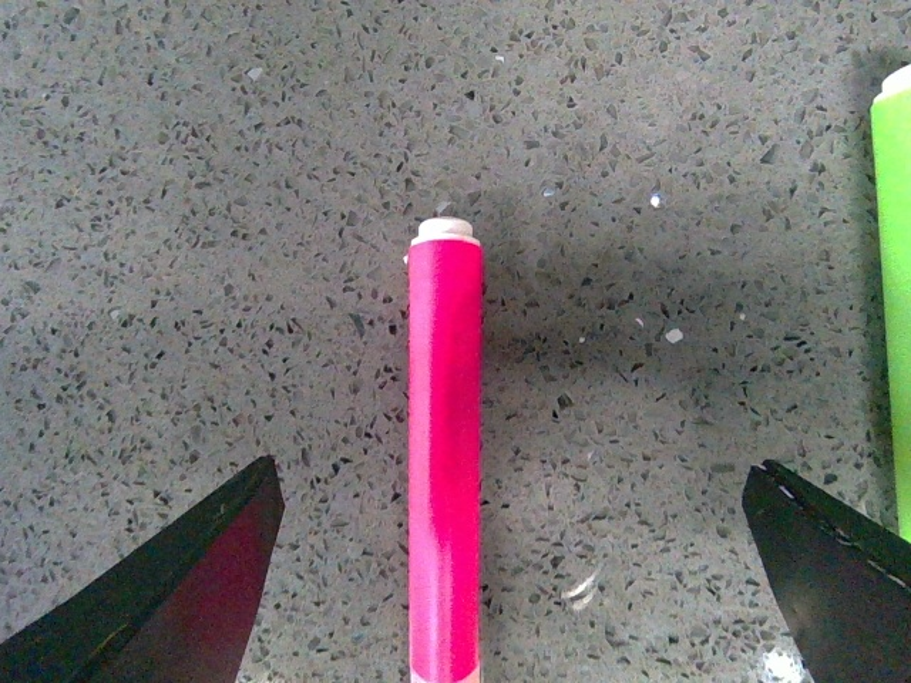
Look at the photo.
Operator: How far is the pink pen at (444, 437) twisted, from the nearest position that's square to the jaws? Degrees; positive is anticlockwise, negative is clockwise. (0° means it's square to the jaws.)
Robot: 1
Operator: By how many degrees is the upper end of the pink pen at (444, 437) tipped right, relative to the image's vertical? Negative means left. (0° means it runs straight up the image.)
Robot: 0
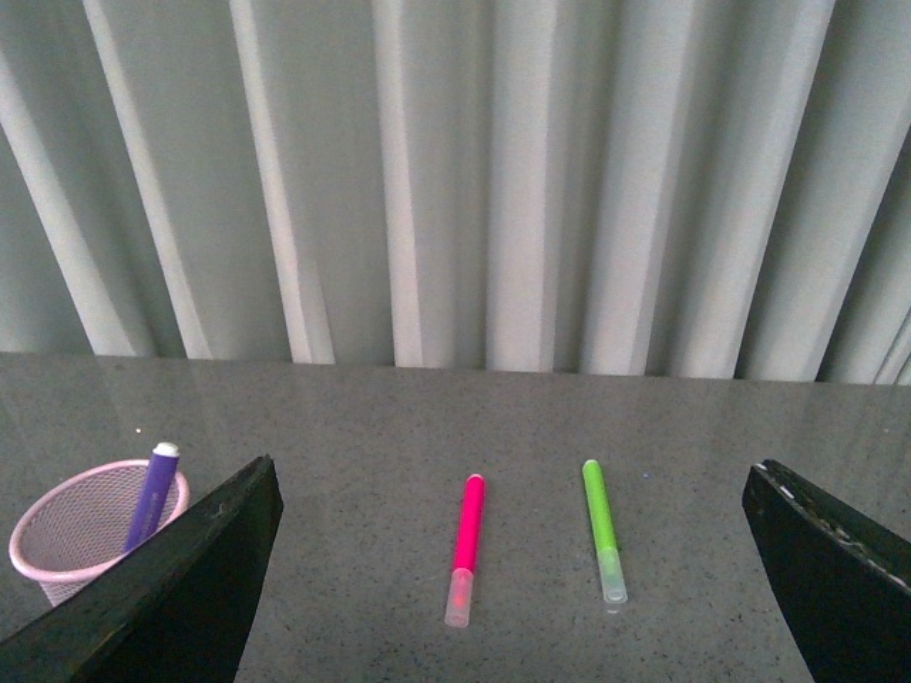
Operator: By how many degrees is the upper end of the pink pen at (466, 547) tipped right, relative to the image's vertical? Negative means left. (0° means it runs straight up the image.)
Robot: 8
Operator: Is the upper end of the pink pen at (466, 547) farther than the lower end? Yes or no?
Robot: yes
